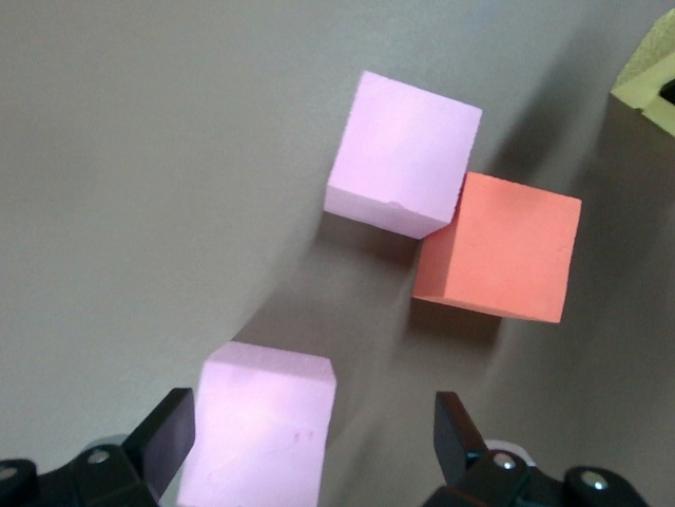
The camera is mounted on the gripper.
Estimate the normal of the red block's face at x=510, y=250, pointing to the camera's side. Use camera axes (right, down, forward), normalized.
x=0.08, y=-0.06, z=-0.99
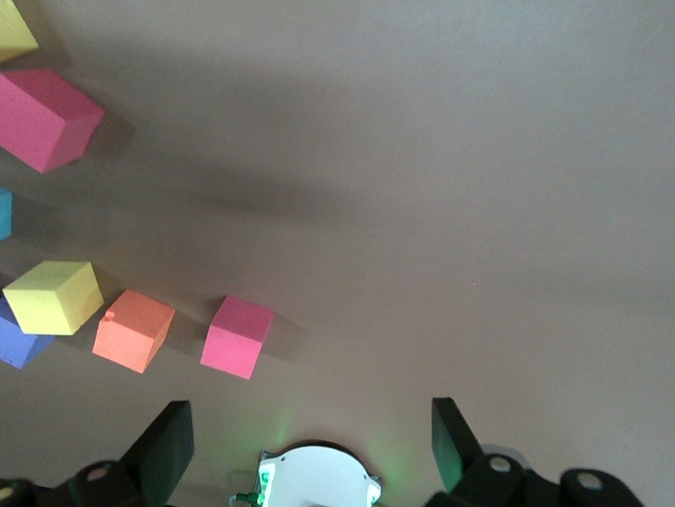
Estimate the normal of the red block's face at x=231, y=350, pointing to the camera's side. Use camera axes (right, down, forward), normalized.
x=-0.08, y=0.44, z=-0.89
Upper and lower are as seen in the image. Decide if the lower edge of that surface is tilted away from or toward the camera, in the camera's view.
away
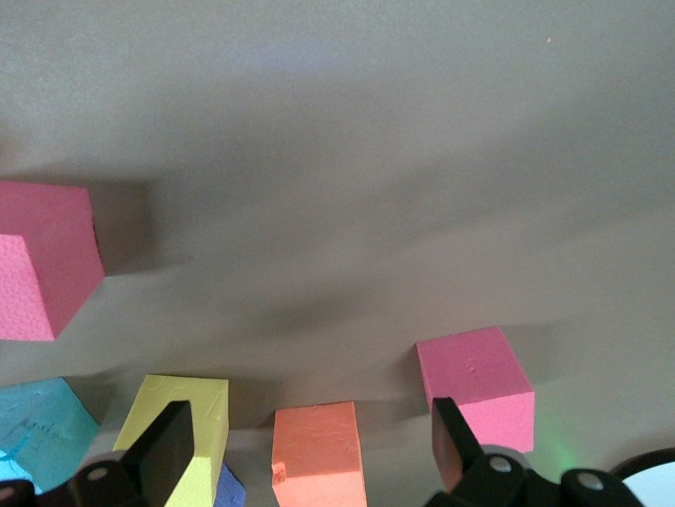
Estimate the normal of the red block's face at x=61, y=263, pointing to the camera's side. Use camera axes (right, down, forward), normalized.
x=0.99, y=0.07, z=0.08
